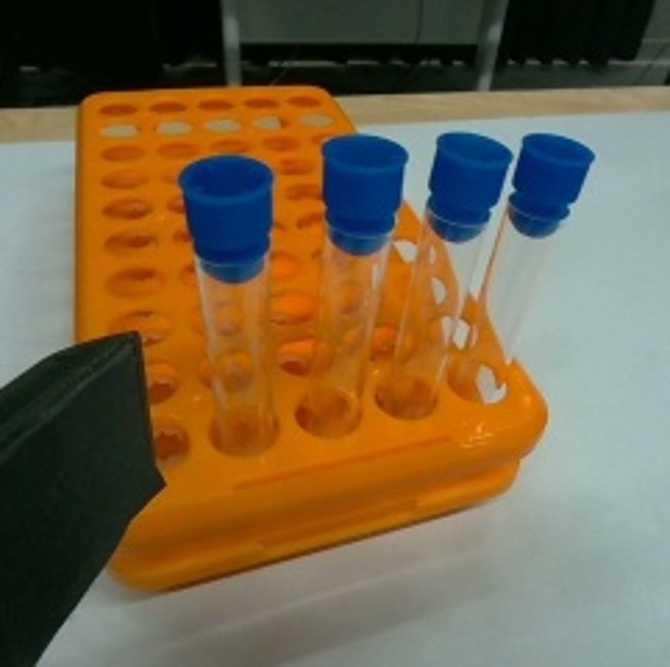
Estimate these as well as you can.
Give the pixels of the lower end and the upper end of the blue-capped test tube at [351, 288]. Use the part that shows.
[329, 436] and [373, 136]
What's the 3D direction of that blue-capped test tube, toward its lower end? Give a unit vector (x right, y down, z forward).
[-0.09, 0.70, 0.71]
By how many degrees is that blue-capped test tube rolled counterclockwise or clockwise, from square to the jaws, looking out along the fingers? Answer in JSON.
{"direction": "clockwise", "degrees": 10}
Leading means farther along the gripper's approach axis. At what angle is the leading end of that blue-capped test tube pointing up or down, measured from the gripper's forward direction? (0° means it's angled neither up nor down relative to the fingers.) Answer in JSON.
{"direction": "down", "degrees": 62}
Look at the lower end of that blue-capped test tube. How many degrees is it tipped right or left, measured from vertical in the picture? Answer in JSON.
{"direction": "left", "degrees": 8}
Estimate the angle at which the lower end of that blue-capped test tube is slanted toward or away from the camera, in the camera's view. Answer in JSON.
{"direction": "away", "degrees": 44}
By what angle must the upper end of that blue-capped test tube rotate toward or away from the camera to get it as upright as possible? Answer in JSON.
{"turn": "away", "degrees": 3}
